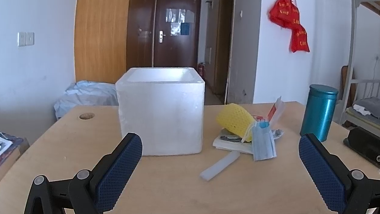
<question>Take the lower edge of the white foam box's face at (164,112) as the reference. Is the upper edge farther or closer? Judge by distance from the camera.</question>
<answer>Closer.</answer>
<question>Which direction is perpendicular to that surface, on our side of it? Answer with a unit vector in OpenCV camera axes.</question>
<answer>x=0.12, y=0.37, z=-0.92</answer>
